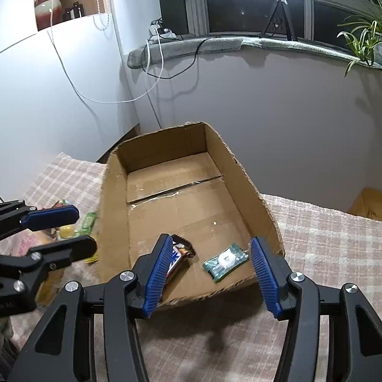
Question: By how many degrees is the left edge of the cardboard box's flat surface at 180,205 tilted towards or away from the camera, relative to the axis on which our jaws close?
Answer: 5 degrees away from the camera

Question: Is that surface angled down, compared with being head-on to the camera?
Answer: no

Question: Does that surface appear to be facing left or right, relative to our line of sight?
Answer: left

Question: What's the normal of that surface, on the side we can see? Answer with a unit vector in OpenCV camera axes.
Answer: (-0.16, -0.67, -0.72)

